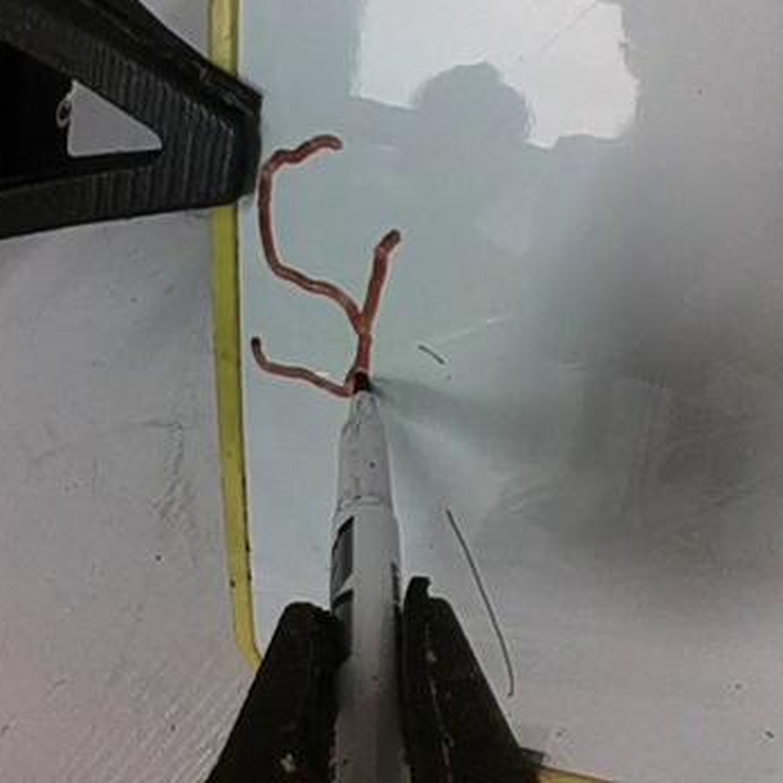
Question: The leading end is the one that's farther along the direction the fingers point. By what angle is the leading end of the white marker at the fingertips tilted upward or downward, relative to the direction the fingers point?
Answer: Down by 8°.

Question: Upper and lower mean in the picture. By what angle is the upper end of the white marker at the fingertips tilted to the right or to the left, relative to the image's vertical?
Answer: Left by 1°.

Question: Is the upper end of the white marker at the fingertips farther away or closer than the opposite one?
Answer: Farther away.

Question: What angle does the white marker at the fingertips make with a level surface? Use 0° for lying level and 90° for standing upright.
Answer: 36°.

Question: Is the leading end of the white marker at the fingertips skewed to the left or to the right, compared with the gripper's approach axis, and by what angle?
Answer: 0°.

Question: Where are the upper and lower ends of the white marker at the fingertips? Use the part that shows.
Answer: (364, 375) and (370, 782)

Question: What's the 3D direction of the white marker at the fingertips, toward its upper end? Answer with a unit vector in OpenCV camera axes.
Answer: x=-0.04, y=-0.48, z=0.88

